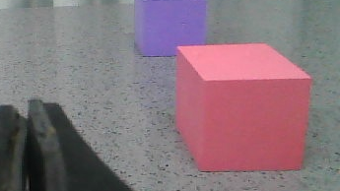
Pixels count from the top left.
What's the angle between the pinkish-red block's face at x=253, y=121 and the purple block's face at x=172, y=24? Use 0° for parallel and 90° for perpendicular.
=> 1°.
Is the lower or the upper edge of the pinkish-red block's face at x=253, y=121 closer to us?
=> The upper edge.
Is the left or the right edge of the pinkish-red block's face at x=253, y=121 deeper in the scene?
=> The right edge.
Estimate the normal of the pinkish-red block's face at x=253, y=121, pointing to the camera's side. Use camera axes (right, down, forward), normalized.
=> (0.20, 0.42, -0.89)
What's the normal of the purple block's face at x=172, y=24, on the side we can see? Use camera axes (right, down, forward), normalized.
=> (0.21, 0.44, -0.87)
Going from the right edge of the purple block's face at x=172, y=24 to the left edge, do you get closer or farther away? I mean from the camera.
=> Closer.
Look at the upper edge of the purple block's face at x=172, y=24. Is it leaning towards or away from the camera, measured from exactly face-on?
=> Towards the camera.
